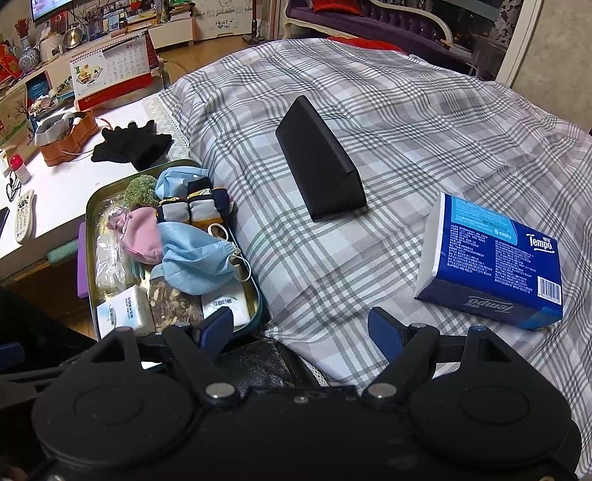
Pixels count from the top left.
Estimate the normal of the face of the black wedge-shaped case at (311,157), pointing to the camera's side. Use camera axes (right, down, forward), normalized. x=-0.83, y=-0.05, z=-0.56
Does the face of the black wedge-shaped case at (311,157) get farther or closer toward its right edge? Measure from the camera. Closer
